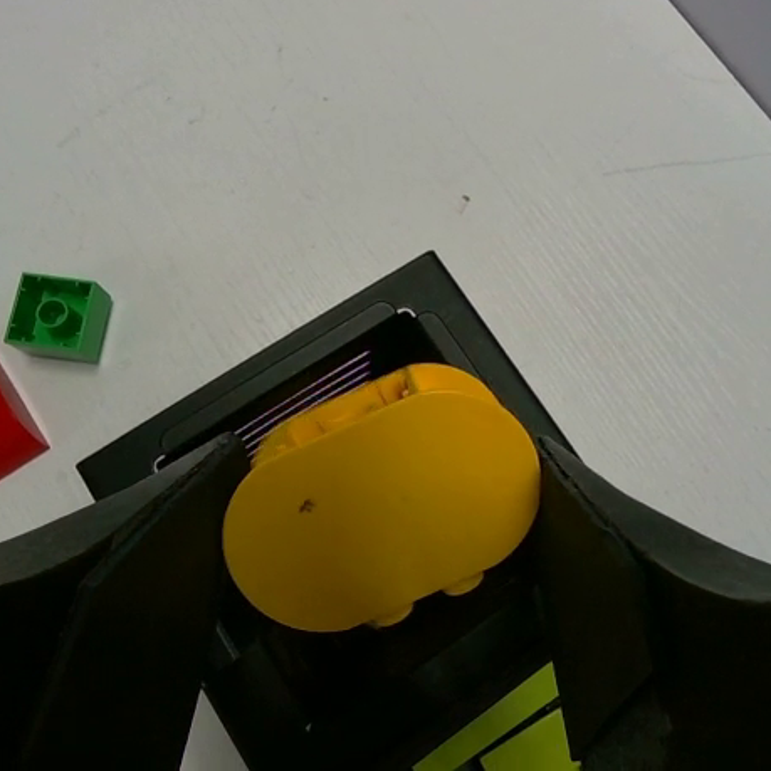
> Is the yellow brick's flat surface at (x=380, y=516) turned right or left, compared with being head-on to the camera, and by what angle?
Right by 7 deg
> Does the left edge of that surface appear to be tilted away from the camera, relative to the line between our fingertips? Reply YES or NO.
NO
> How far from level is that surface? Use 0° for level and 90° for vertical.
27 deg
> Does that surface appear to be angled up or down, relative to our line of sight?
Down
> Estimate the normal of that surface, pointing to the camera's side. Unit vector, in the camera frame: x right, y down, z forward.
x=0.12, y=0.24, z=-0.96
